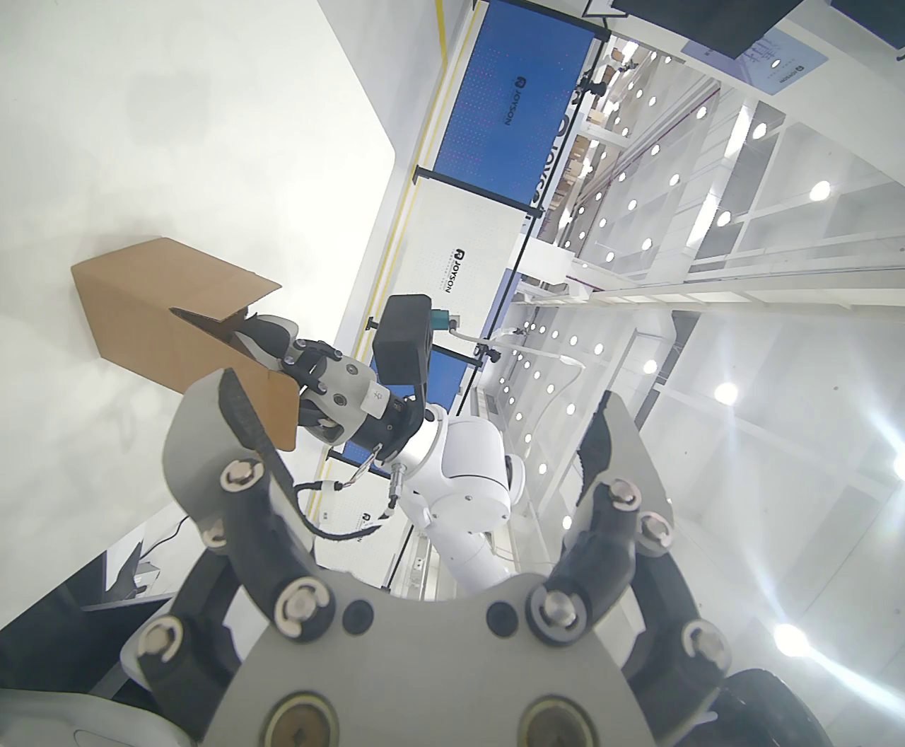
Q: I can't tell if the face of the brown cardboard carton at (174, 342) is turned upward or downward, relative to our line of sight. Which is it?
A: Down
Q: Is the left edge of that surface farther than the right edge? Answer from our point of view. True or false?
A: True
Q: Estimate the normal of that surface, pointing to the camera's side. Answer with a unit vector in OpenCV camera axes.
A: [-0.16, 0.56, -0.81]
